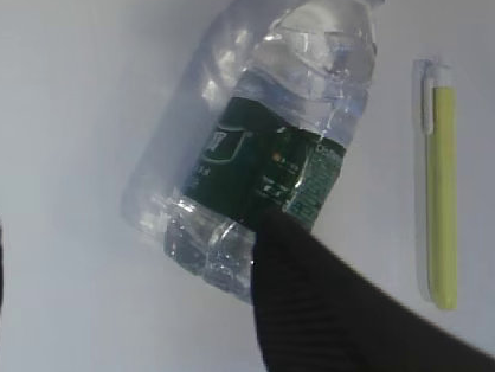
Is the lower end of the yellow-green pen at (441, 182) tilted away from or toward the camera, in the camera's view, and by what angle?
away by 4°

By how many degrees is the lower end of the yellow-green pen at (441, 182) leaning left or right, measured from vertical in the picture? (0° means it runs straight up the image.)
right by 1°

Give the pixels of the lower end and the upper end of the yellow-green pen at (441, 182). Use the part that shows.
(443, 309) and (439, 61)

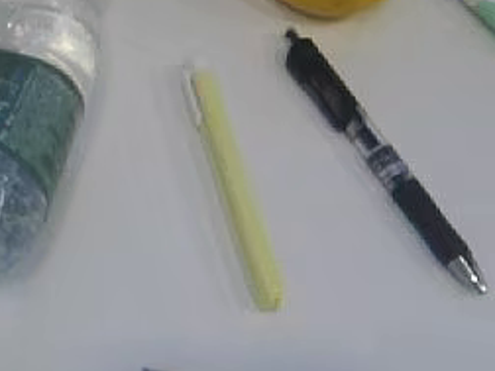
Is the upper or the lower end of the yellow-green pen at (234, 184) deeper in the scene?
upper

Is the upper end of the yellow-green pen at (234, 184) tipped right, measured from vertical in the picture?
nope

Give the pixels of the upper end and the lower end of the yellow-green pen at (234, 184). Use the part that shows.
(194, 62) and (275, 309)

